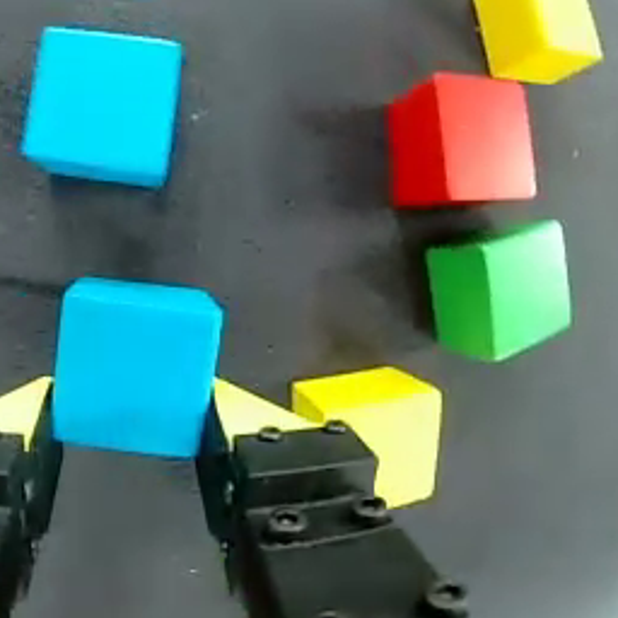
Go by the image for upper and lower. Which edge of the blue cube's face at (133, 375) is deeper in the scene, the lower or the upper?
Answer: the lower edge
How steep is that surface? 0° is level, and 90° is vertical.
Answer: 5 degrees
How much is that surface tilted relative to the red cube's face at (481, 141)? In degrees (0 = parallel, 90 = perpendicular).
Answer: 6 degrees
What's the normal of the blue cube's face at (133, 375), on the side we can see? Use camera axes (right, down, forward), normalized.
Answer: x=0.28, y=0.22, z=-0.93
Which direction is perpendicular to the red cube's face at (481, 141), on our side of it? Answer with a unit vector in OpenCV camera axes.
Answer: x=0.27, y=0.12, z=-0.96
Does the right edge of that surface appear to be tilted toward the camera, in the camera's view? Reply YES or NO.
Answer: NO
